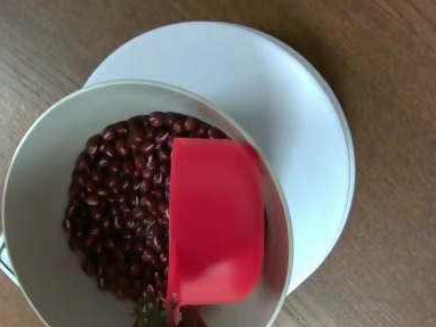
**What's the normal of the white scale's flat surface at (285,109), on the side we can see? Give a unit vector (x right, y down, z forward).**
[-0.18, 0.12, -0.98]

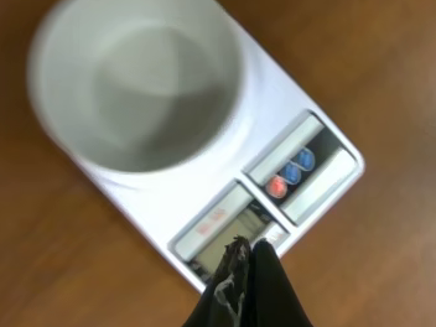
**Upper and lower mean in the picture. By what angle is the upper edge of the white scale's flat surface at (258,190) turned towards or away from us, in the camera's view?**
7° towards us

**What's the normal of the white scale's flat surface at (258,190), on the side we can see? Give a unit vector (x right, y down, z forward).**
[0.04, 0.05, -1.00]

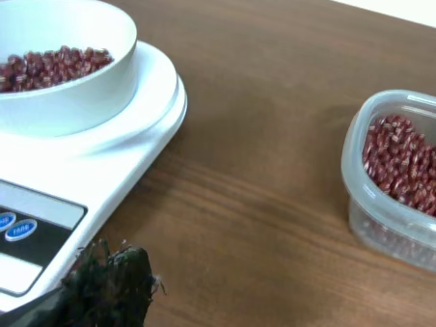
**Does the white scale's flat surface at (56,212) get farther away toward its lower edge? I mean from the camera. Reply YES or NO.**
NO

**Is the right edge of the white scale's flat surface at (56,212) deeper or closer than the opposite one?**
closer

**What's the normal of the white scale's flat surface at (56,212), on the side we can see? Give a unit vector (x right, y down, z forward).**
[-0.08, -0.55, -0.83]

